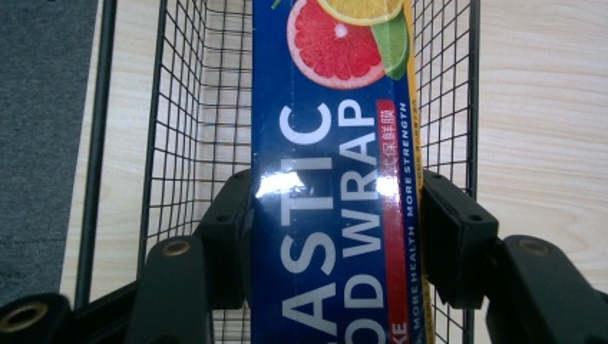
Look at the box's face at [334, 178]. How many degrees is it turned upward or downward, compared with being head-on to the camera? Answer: 8 degrees upward
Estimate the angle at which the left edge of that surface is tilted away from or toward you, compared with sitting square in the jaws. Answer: 1 degree away from me
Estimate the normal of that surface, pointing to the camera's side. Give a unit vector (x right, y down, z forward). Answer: [-0.01, -0.16, -0.99]
